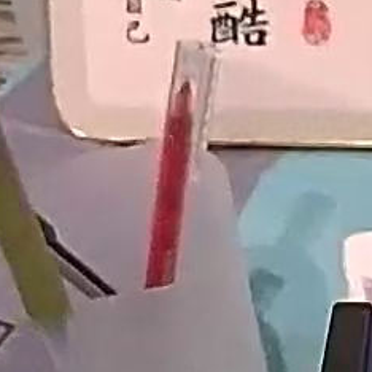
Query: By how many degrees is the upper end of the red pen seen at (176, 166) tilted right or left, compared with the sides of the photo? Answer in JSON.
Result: {"direction": "right", "degrees": 9}
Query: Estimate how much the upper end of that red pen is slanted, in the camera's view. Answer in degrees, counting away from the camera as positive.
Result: -11
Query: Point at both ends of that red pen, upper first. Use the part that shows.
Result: (197, 42) and (157, 290)
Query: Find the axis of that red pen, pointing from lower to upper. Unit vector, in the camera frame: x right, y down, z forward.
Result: [0.16, -0.97, -0.20]
